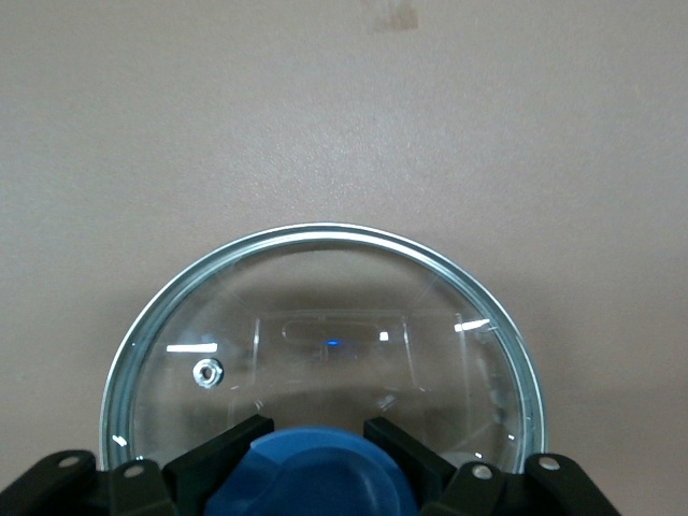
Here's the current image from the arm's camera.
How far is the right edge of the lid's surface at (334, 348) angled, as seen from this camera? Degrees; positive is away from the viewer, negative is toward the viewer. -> -1
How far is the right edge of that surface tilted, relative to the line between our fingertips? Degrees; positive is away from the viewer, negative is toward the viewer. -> 1
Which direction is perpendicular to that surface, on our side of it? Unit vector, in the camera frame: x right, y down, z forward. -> [0.00, 0.04, -1.00]
